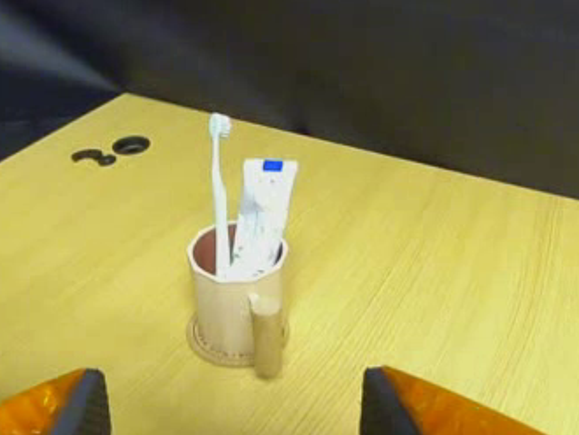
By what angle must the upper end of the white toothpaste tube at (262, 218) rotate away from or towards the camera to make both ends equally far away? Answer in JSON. {"turn": "towards", "degrees": 4}
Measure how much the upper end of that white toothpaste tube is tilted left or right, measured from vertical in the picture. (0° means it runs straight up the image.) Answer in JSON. {"direction": "right", "degrees": 13}
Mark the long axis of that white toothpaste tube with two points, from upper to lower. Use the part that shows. (275, 157) and (248, 279)
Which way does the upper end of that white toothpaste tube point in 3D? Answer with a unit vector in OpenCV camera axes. [0.18, -0.98, 0.07]
